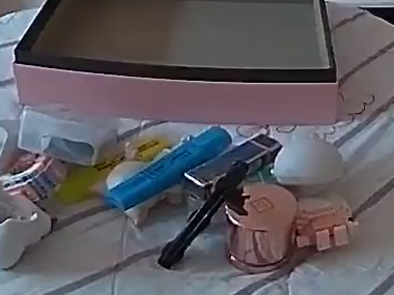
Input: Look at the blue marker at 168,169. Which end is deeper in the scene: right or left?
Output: The right end
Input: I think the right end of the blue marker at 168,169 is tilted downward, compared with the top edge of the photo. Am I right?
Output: No
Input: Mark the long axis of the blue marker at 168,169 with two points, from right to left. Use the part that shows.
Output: 226,130 and 109,205
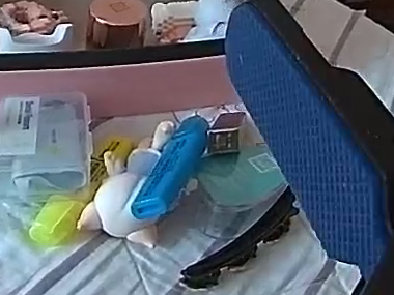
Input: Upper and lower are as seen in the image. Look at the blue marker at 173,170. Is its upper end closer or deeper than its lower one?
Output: Deeper
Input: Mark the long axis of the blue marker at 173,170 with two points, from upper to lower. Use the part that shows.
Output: 202,117 and 141,222
